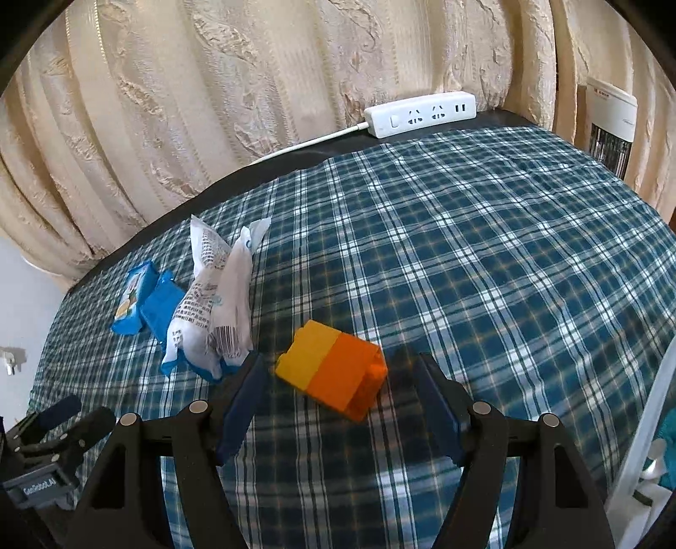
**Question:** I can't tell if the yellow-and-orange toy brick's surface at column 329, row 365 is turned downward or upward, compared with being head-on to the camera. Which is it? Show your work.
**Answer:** Normal (right, down, forward): x=-0.29, y=-0.63, z=-0.72
Result: Up

